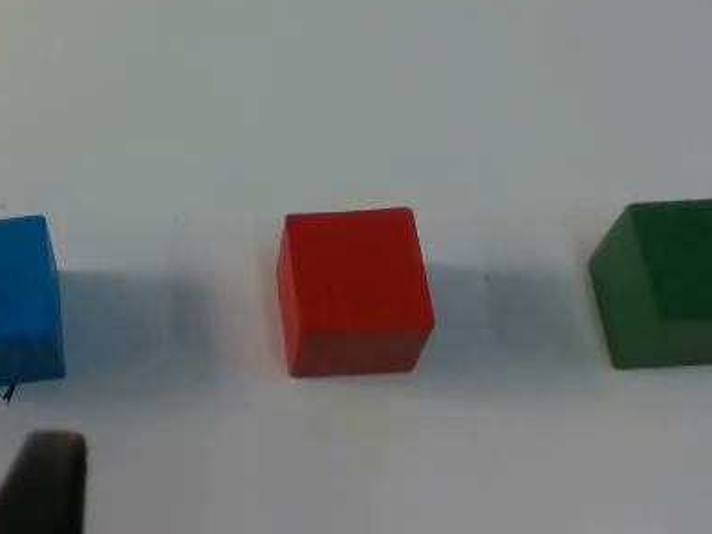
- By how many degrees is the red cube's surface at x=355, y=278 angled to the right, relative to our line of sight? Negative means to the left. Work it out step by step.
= Normal (right, down, forward): [0.12, -0.44, -0.89]
Result: 7
